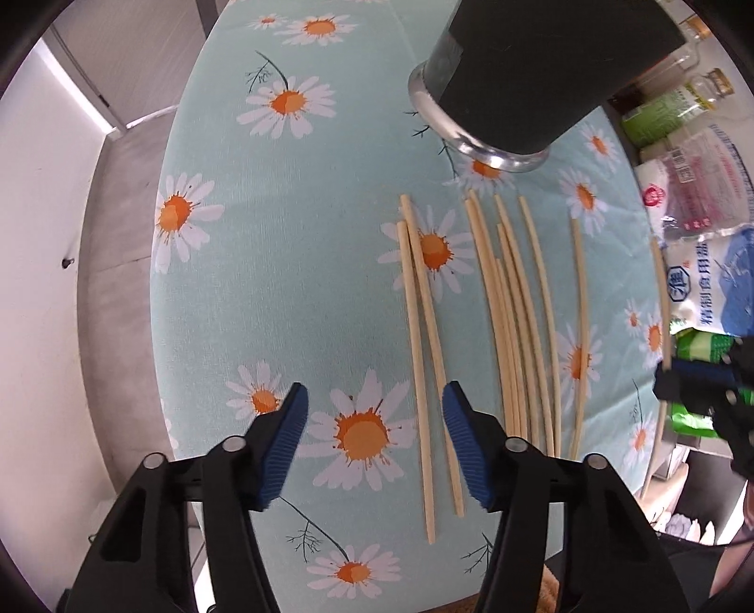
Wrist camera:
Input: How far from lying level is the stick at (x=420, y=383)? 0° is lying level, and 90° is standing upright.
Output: 0 degrees
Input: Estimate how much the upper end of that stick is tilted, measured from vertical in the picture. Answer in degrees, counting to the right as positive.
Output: -5
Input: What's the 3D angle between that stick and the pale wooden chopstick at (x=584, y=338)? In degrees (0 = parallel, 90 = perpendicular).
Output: 7 degrees
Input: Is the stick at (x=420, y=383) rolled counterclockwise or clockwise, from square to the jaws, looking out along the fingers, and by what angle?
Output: 7 degrees counterclockwise
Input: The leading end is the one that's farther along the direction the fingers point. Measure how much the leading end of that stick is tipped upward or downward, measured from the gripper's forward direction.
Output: 72 degrees upward
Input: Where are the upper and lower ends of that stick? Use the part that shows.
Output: (x=401, y=221) and (x=430, y=543)
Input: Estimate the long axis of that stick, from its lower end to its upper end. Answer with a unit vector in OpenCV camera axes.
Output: x=-0.11, y=-0.99, z=0.07
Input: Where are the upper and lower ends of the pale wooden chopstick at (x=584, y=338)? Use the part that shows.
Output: (x=573, y=217) and (x=572, y=459)
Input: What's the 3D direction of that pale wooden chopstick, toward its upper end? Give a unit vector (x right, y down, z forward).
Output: x=0.01, y=-1.00, z=0.09
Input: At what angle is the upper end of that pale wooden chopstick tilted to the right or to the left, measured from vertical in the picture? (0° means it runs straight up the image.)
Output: 0 degrees
